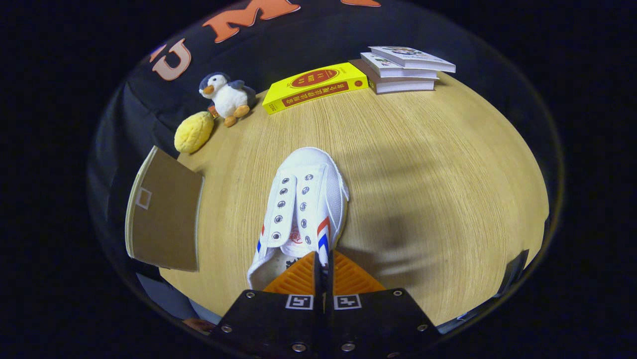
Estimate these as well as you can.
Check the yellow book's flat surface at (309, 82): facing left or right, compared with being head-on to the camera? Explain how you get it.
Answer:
Normal (right, down, forward): (-0.31, -0.44, -0.84)
Result: left
